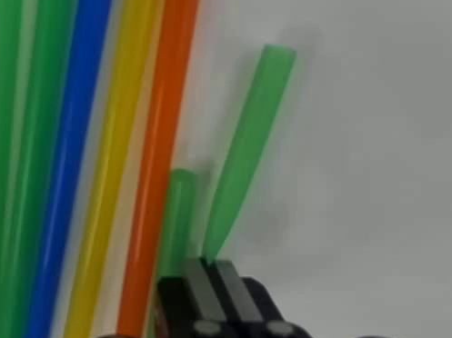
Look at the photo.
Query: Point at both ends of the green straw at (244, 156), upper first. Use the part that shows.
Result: (282, 47) and (208, 260)
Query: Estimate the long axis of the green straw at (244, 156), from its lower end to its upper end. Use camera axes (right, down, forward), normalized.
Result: x=0.29, y=-0.89, z=-0.34
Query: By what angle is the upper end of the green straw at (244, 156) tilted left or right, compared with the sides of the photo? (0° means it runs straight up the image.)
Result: 19° right.
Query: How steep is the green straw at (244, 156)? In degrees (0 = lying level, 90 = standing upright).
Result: 0°.
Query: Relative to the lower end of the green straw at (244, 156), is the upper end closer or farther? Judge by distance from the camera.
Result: Closer.
